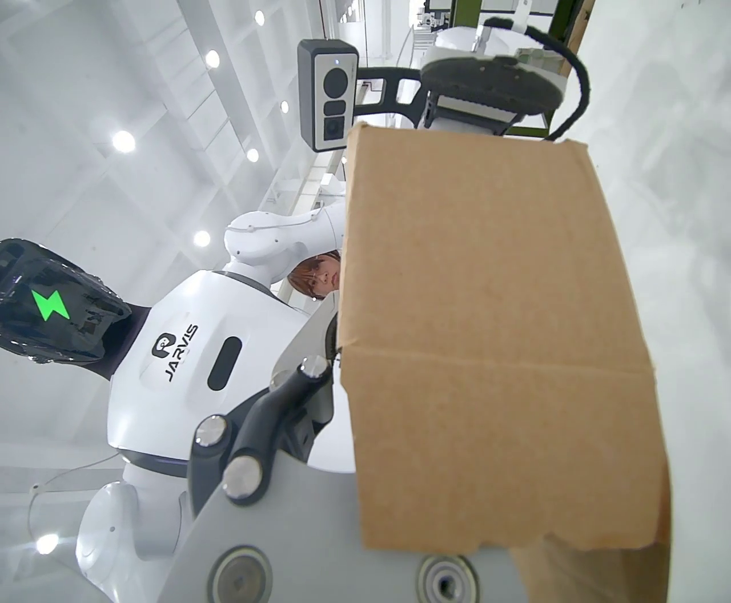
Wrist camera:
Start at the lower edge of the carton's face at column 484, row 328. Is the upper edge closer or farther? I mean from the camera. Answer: Farther
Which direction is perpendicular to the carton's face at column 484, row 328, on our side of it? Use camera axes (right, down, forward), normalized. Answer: x=0.03, y=-0.38, z=-0.93
